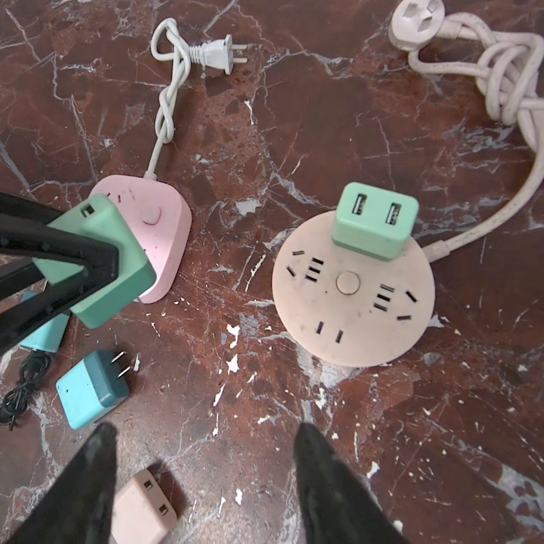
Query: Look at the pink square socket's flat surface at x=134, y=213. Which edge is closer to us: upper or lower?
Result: Lower.
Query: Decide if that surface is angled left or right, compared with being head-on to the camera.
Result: Left.
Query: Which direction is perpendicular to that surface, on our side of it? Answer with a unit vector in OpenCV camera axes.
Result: (-0.10, -0.23, -0.97)
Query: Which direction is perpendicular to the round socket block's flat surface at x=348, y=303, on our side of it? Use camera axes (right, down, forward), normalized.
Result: (-0.10, -0.23, -0.97)
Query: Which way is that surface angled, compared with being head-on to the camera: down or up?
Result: Up.
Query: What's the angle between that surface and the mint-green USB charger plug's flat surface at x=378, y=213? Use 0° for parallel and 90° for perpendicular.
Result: 2 degrees.
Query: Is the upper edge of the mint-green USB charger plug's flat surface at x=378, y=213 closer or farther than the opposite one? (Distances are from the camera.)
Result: Farther.
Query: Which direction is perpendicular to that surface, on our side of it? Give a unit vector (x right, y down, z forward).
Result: (-0.09, -0.27, -0.96)
